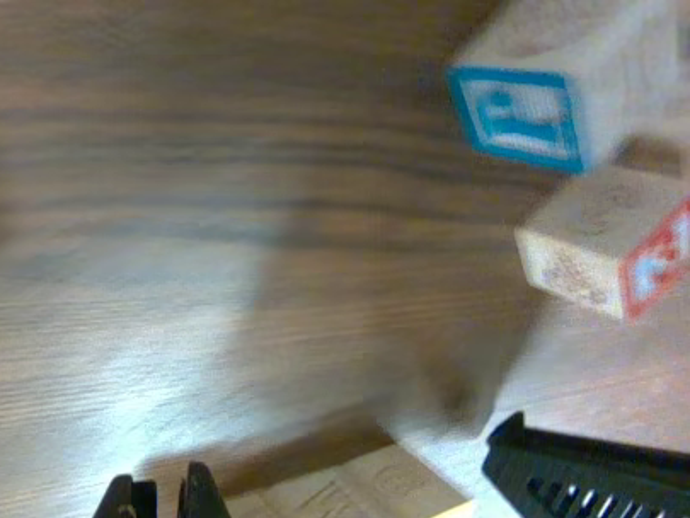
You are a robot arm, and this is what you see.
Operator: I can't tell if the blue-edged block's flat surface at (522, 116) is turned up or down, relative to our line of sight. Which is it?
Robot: Down.
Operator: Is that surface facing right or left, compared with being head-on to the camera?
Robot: Left.
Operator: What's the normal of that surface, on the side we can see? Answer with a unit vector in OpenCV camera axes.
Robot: (-0.66, 0.67, -0.33)
